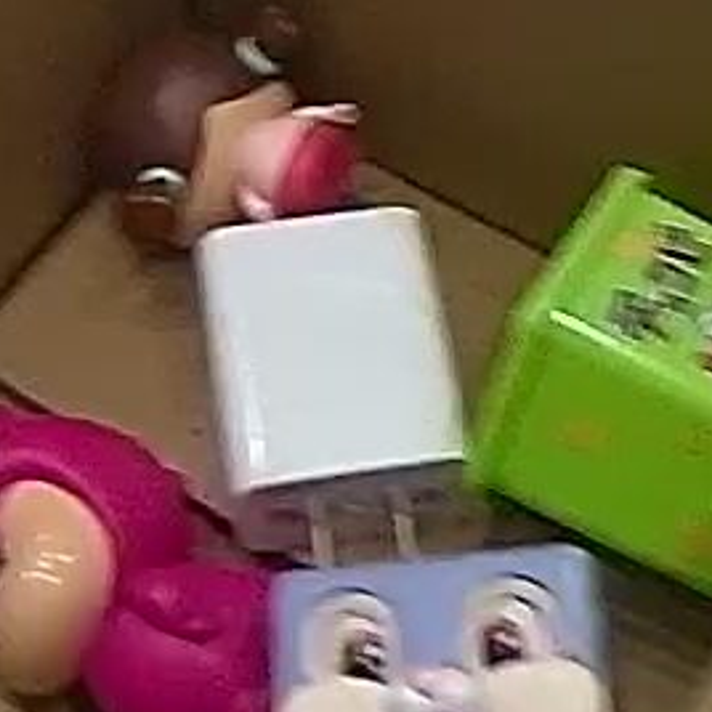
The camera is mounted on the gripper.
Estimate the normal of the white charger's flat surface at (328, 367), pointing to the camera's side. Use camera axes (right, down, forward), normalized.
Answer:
x=-0.03, y=-0.51, z=-0.86
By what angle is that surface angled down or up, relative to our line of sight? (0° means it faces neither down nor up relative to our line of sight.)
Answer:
up by 30 degrees
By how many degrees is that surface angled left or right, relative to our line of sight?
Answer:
left by 3 degrees
